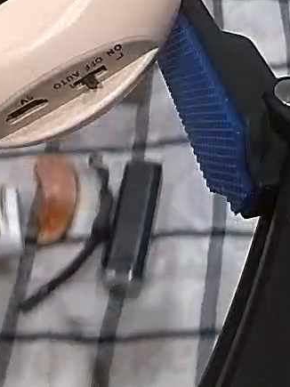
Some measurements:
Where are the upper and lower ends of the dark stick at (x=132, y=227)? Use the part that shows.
(x=143, y=159) and (x=119, y=294)
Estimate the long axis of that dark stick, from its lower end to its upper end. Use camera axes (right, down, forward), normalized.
[0.11, -0.94, 0.34]
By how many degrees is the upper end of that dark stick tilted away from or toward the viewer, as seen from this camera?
Away by 16 degrees.
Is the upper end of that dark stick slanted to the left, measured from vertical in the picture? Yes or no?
No.
